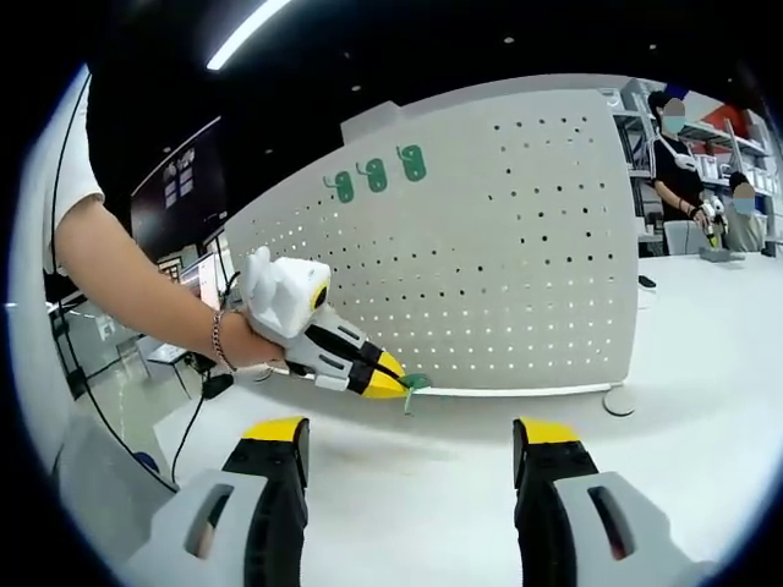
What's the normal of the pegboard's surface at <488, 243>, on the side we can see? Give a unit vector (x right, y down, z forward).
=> x=-0.45, y=0.30, z=-0.84
